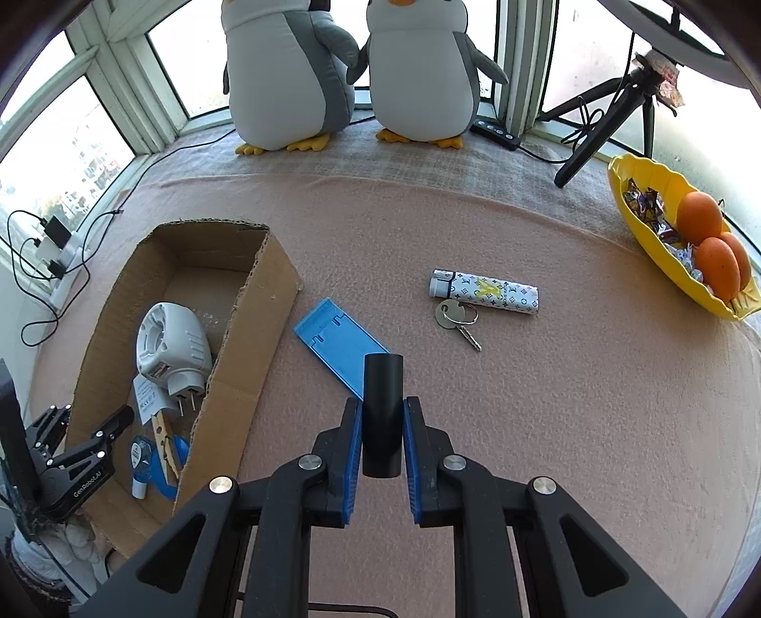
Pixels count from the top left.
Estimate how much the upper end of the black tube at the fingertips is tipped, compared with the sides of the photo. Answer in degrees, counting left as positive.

0

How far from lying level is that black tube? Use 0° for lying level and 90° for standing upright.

13°

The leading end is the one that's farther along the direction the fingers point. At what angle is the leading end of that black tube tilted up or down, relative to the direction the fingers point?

up by 65°

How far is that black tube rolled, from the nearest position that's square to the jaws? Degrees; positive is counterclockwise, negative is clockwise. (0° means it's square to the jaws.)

0

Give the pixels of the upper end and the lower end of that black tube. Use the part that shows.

(382, 352) and (381, 478)

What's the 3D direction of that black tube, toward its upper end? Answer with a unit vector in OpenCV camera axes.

x=0.01, y=-0.97, z=0.25

